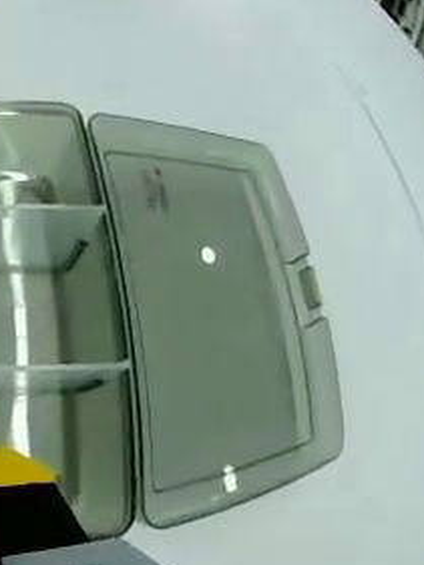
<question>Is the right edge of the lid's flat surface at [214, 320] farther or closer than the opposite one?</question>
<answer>farther</answer>
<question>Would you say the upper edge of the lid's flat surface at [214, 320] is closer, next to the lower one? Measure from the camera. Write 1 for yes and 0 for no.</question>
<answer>0</answer>
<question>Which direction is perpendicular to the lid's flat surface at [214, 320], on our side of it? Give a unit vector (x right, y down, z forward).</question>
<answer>x=0.58, y=-0.36, z=-0.73</answer>
